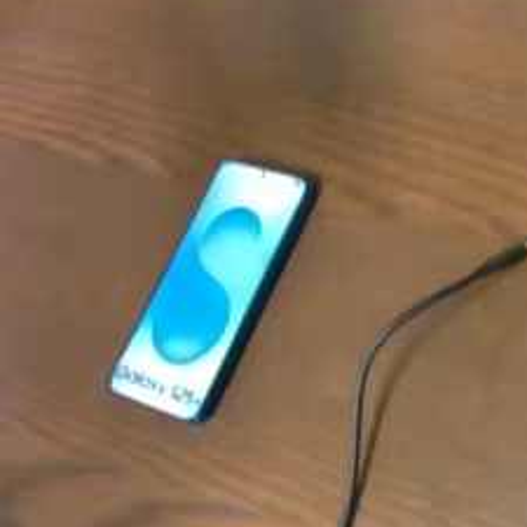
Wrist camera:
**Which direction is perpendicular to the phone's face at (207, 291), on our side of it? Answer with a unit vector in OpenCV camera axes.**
(-0.67, -0.35, -0.66)

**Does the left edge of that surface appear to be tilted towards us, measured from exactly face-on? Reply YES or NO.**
NO

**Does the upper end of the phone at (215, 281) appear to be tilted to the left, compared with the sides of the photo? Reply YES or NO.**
NO

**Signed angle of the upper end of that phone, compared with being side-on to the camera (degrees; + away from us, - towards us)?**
1

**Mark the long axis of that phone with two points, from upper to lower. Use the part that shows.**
(279, 160) and (147, 408)

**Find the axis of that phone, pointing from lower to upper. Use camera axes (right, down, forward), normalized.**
(0.42, -0.90, 0.05)

